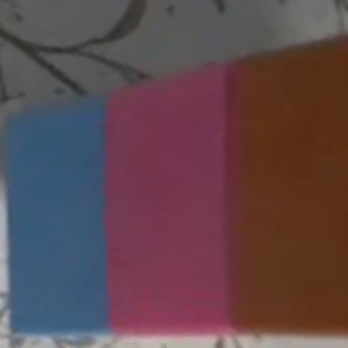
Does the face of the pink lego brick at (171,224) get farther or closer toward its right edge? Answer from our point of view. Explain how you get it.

Normal (right, down, forward): [-0.80, 0.01, -0.61]
Result: Closer

